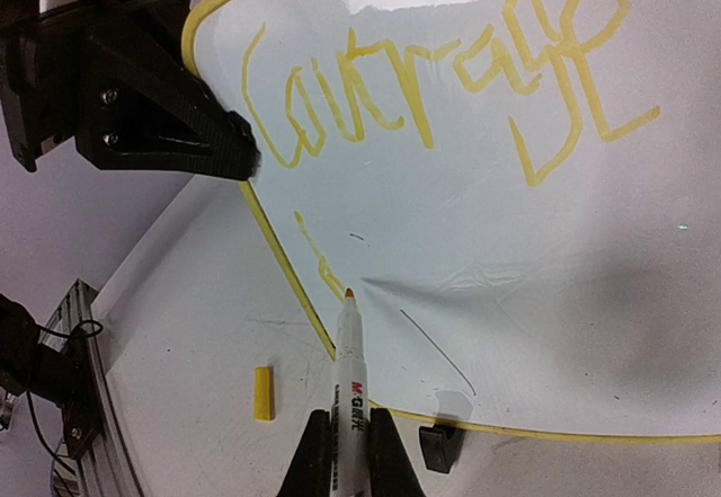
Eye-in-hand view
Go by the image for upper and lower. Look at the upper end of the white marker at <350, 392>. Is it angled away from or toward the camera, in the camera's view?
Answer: away from the camera
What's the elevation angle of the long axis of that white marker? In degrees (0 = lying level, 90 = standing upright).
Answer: 20 deg
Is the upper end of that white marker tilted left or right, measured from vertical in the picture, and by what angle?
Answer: left by 1 deg
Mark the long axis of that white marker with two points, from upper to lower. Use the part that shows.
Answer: <348, 289> and <351, 496>
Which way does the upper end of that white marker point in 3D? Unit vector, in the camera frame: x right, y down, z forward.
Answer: (-0.03, -0.50, 0.87)
